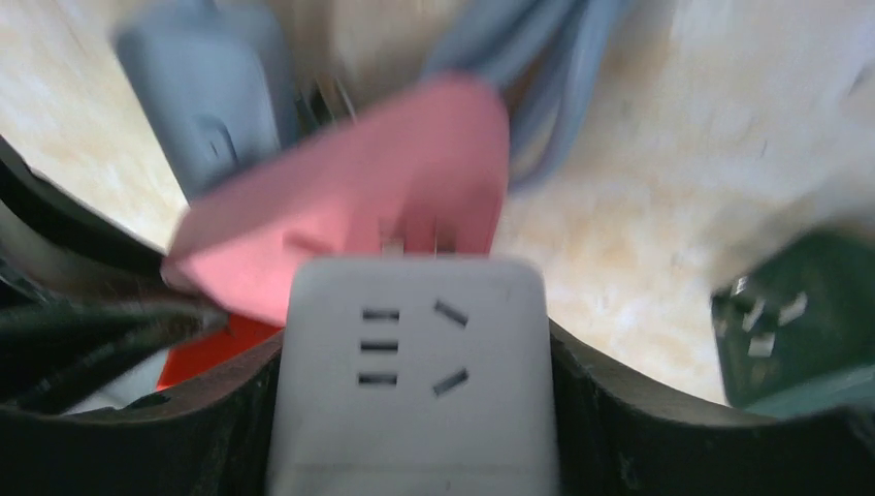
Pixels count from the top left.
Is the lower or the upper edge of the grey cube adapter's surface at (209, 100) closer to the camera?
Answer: Upper.
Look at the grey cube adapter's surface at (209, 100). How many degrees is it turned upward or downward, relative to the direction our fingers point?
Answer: Up by 3°.
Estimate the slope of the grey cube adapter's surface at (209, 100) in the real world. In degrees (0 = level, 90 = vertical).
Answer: 14°.
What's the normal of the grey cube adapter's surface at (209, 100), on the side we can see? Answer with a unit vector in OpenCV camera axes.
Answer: (-0.03, 0.72, -0.69)
